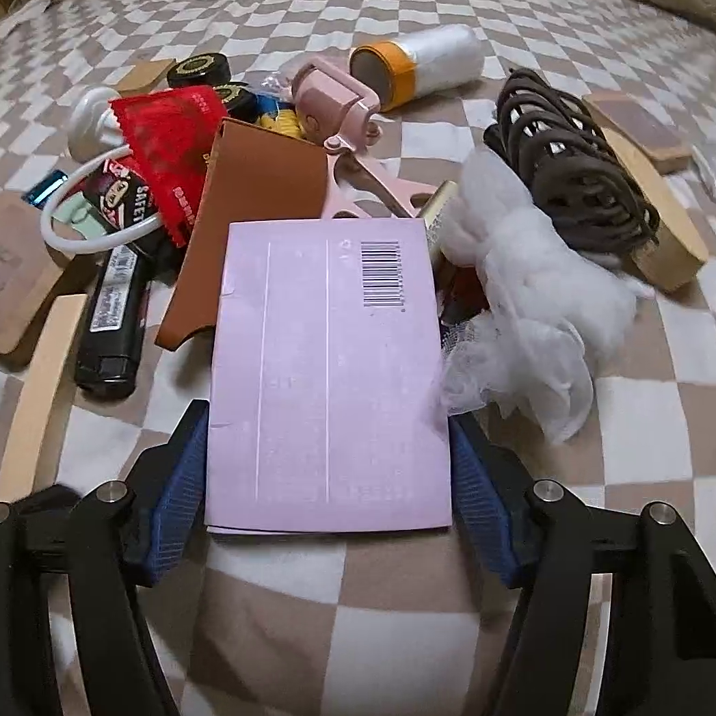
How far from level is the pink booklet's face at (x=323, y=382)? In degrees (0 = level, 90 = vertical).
9°
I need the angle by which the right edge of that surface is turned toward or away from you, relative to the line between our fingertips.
toward by 2°
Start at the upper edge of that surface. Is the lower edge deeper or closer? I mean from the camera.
closer
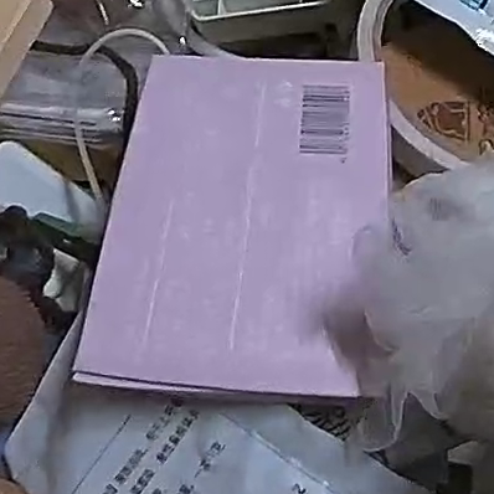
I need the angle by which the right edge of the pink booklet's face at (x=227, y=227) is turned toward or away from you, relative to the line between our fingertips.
toward by 4°
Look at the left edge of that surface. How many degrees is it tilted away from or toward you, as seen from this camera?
away by 7°
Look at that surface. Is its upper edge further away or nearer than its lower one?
further away
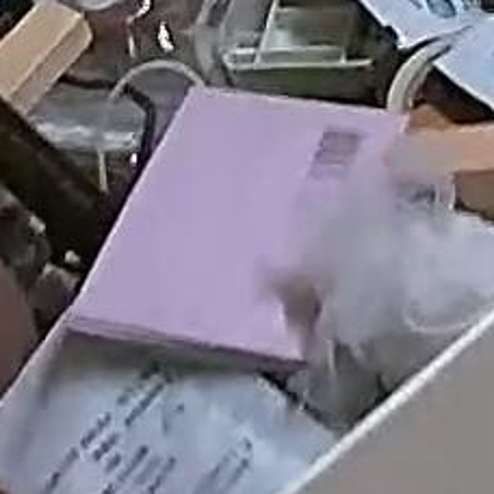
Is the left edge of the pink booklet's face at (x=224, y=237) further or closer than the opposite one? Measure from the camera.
further
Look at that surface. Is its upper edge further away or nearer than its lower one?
further away
